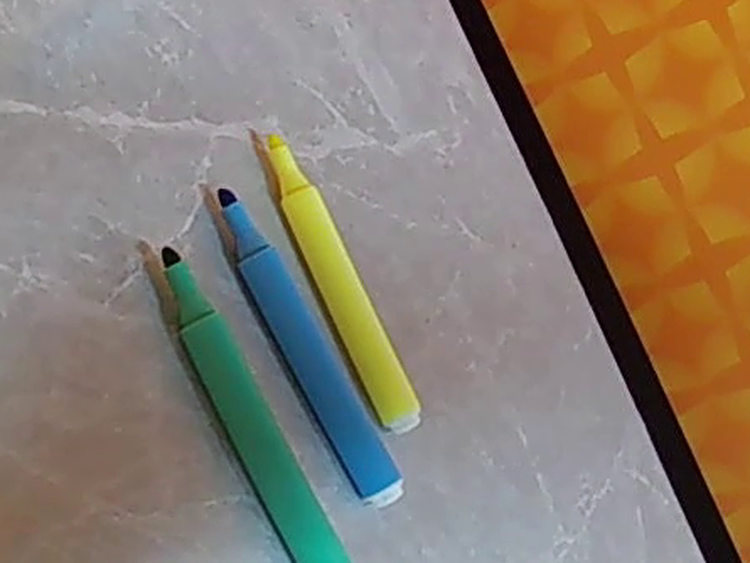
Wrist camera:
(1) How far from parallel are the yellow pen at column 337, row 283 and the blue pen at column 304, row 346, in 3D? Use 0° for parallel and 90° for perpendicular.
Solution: 8 degrees
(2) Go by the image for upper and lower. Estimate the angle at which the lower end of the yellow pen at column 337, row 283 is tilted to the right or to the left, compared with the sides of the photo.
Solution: right by 26 degrees
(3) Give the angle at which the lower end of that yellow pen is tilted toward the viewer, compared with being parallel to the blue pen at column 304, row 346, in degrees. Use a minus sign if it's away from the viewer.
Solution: 7
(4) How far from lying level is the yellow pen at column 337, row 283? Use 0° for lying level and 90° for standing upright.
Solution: 3 degrees
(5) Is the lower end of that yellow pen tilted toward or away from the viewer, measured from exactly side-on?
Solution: toward
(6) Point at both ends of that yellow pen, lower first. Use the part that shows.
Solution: column 410, row 429 and column 268, row 136
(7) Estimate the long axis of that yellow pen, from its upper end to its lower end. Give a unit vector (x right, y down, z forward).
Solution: (0.44, 0.89, -0.15)
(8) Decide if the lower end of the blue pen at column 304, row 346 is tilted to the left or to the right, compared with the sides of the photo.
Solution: right
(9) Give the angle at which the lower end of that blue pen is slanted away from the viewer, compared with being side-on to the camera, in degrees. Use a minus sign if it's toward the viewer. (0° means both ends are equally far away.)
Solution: 0
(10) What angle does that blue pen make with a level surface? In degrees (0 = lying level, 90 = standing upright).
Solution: 2 degrees
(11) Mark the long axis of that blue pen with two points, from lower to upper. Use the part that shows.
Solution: column 392, row 501 and column 219, row 189
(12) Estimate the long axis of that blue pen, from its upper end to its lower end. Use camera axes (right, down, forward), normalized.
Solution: (0.49, 0.87, -0.02)
